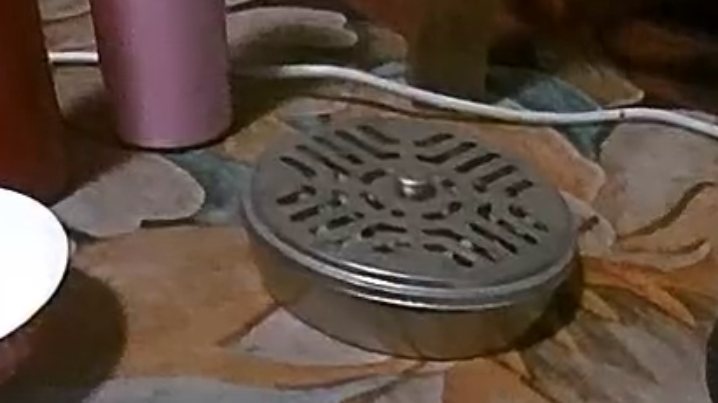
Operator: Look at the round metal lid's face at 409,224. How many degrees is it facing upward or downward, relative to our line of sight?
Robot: 56 degrees up.
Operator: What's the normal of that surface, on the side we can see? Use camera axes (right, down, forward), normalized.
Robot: [0.06, -0.84, -0.54]
